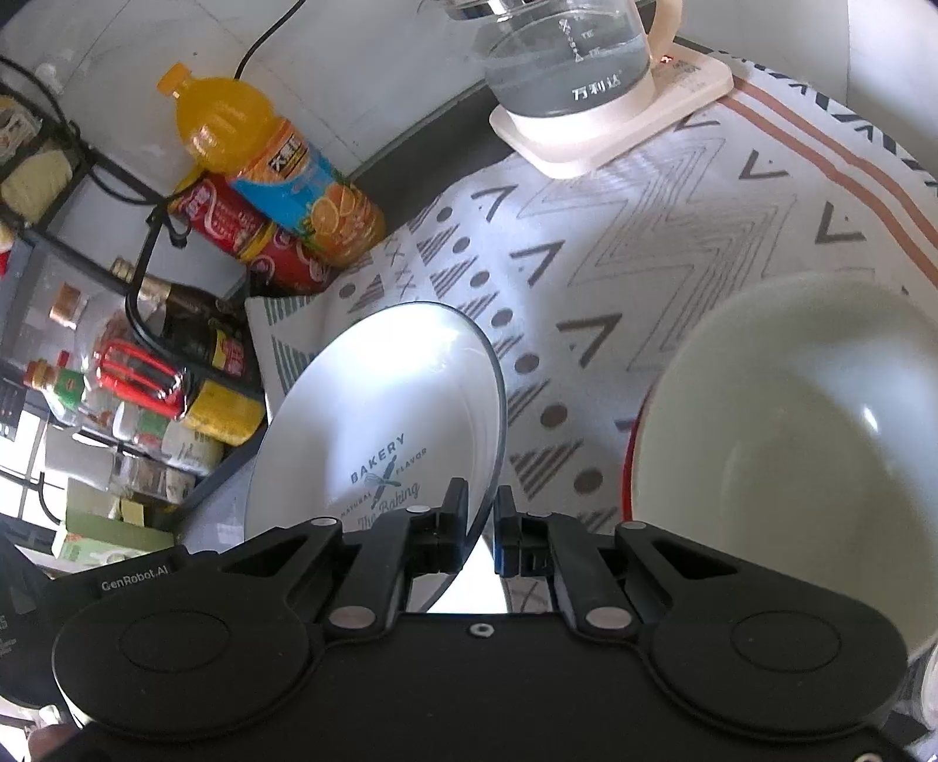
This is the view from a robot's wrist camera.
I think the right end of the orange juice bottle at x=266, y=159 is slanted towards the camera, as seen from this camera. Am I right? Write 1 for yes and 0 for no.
0
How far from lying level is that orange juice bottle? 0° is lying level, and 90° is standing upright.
84 deg
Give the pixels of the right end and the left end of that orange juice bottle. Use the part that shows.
x=368, y=253 and x=168, y=71
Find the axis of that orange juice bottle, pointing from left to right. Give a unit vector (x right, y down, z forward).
(0.51, 0.43, 0.74)
